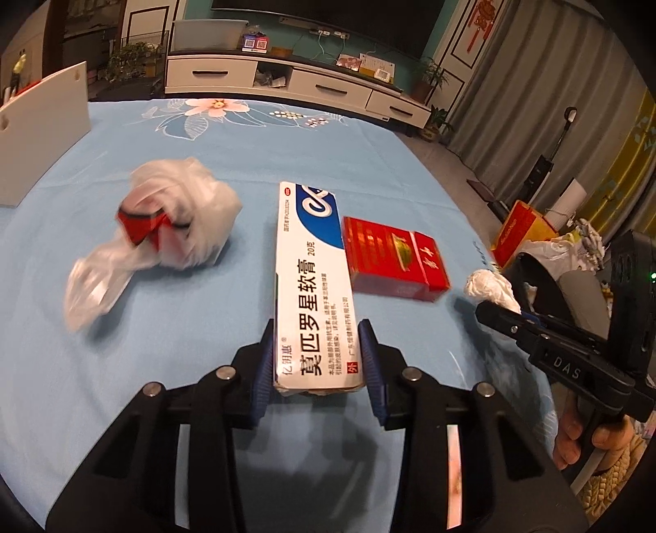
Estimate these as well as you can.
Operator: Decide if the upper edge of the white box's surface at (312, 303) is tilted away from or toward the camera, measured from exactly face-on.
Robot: Away from the camera.
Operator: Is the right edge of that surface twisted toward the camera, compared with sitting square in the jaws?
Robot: No.
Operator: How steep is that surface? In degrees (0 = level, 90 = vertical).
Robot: 1 deg.
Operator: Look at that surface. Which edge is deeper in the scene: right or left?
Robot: The right edge.
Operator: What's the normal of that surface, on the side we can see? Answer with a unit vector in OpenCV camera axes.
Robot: [0.29, -0.58, -0.76]
